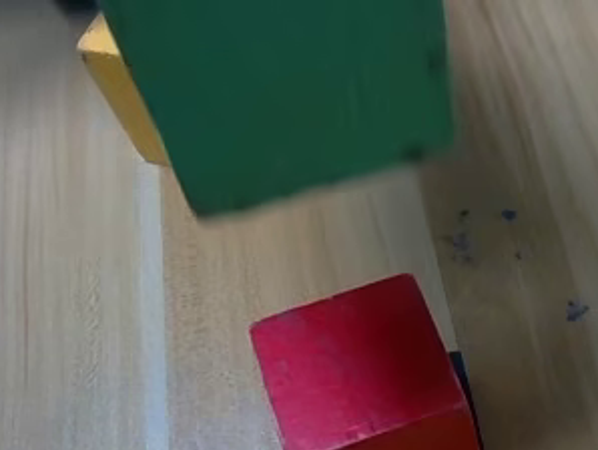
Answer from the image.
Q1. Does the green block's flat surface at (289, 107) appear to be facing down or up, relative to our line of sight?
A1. Down.

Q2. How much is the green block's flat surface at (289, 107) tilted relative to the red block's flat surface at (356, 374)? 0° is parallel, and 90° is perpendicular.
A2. 79°.

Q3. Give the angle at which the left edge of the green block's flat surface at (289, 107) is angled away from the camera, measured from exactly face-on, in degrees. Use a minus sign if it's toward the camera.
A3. -6

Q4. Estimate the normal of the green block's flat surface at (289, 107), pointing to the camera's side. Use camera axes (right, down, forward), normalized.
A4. [0.11, 0.51, -0.85]

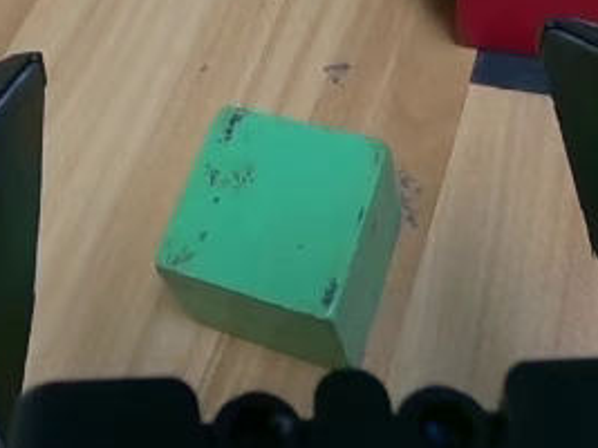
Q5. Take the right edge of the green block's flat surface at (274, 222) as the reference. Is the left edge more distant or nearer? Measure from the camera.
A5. More distant.

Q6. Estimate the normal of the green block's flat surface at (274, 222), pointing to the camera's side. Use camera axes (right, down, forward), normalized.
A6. [-0.14, -0.39, -0.91]

